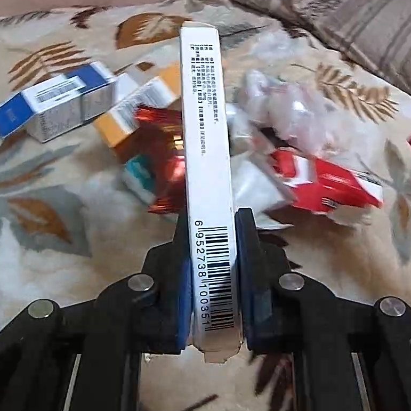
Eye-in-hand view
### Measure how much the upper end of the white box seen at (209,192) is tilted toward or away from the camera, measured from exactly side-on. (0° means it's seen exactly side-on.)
2° away

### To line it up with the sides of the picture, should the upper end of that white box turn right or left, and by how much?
turn it 4° right

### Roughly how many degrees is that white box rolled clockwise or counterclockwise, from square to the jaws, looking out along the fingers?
5° counterclockwise

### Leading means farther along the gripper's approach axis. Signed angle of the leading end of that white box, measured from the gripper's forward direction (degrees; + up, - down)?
63

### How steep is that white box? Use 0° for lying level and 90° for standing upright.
39°

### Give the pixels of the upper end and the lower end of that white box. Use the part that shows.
(198,21) and (222,361)

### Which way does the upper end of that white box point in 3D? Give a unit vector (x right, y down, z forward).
[-0.07, -1.00, -0.01]

